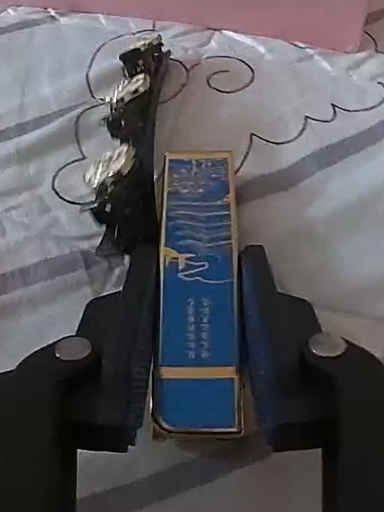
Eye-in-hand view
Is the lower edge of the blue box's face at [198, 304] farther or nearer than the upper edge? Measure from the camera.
nearer
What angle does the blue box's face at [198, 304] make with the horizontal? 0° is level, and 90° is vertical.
2 deg
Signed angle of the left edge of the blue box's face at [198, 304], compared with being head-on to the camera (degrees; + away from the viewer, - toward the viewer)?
-1
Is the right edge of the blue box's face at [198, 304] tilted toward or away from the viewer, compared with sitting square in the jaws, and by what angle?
0 deg
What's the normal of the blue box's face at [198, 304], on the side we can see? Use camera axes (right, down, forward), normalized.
(0.00, -0.45, -0.89)
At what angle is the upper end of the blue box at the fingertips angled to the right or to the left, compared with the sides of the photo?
0 deg
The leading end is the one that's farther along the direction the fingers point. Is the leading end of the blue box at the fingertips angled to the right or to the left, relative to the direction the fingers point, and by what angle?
0 deg
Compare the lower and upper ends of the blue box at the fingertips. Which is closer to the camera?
the lower end
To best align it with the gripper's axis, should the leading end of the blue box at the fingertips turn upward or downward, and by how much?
turn it downward by 35 deg
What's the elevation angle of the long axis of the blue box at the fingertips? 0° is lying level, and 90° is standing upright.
0 deg
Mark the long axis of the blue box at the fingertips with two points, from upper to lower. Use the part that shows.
[199, 152] and [199, 435]
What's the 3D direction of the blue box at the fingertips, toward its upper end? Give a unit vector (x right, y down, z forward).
(0.01, -0.89, 0.45)
